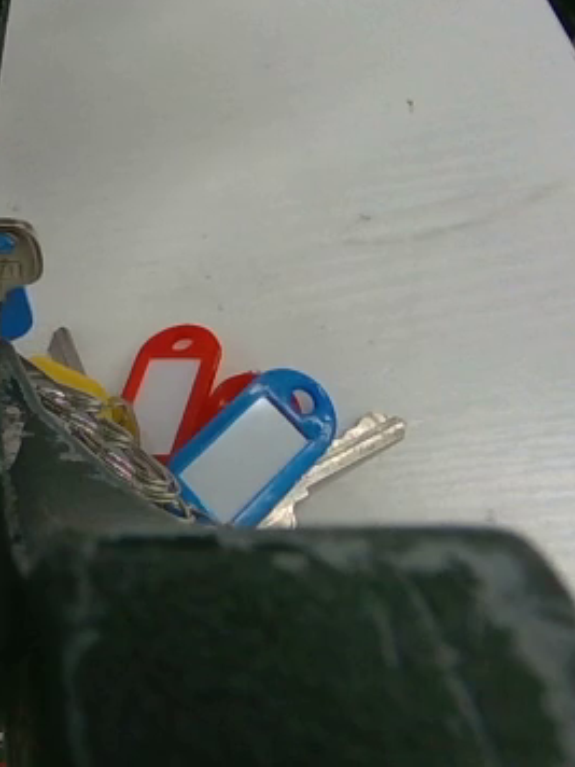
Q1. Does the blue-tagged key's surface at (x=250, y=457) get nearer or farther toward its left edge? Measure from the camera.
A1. Nearer

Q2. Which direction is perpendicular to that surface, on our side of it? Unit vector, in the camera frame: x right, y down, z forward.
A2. x=0.29, y=-0.25, z=-0.93

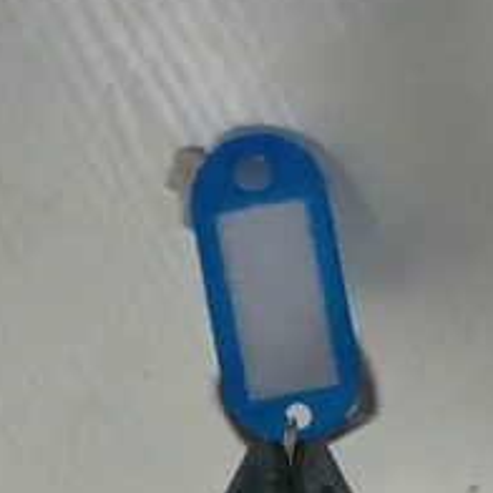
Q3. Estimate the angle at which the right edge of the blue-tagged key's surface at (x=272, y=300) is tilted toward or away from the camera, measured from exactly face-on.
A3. 6° toward

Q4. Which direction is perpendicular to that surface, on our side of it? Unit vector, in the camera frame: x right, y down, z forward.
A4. x=-0.13, y=0.04, z=-0.99

